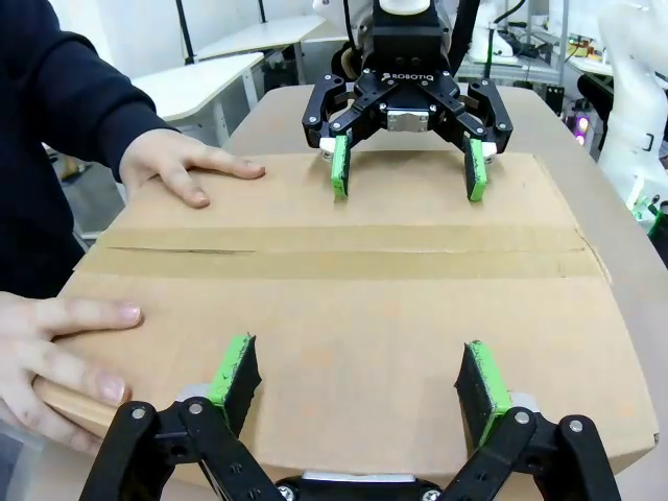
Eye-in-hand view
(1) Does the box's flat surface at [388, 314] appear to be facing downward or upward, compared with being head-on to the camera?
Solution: up
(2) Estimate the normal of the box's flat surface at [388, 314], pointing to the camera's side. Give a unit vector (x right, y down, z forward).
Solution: [-0.12, -0.77, -0.63]
